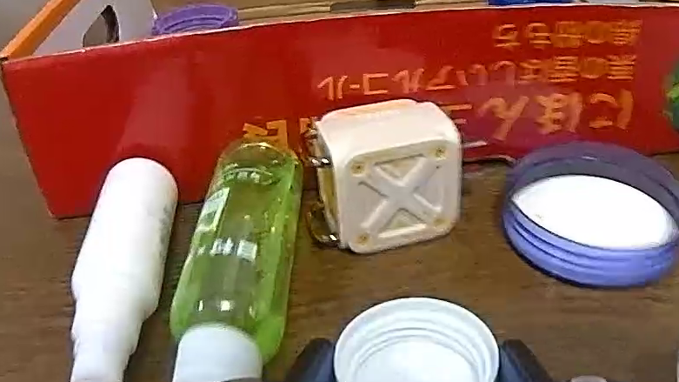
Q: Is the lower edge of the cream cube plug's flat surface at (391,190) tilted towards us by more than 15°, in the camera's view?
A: No.
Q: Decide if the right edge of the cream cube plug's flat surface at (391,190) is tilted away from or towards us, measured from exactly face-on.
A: Away from us.
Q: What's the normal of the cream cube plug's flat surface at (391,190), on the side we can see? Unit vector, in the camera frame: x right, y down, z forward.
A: (0.23, 0.47, -0.85)
